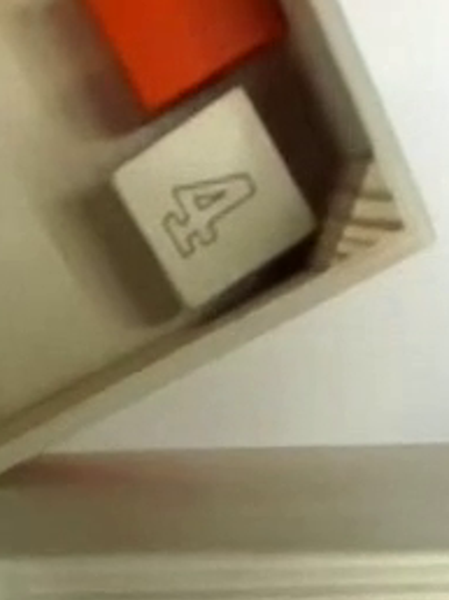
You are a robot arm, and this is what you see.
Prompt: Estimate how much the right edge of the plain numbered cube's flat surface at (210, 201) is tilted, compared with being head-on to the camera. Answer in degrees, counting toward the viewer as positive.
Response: -4

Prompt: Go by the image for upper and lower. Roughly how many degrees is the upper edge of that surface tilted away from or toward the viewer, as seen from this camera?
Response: 0°

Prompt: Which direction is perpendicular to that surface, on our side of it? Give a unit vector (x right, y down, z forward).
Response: x=0.08, y=0.05, z=-1.00

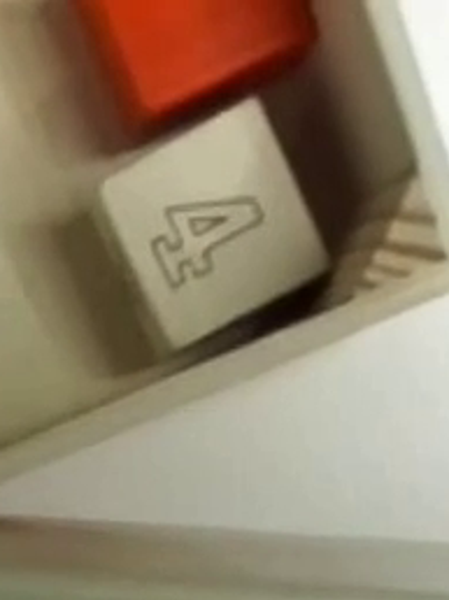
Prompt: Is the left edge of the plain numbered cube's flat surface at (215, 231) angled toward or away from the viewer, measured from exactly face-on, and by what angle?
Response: toward the viewer by 7°

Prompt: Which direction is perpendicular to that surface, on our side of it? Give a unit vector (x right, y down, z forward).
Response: x=0.13, y=-0.05, z=-0.99

